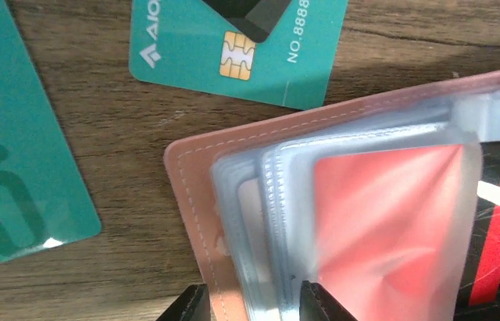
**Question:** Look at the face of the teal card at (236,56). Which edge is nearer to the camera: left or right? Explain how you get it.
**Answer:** Normal (right, down, forward): [0.24, 0.26, -0.94]
Result: the left edge

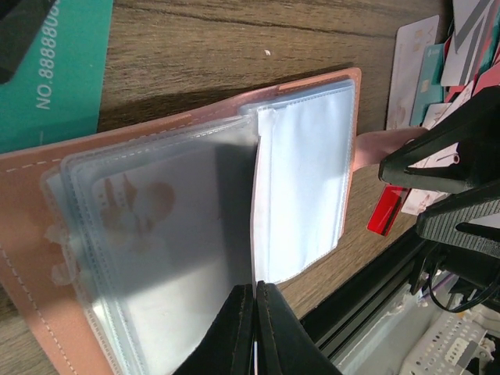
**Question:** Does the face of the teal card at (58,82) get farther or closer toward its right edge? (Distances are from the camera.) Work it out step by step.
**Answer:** Normal (right, down, forward): [0.67, 0.33, -0.66]
Result: farther

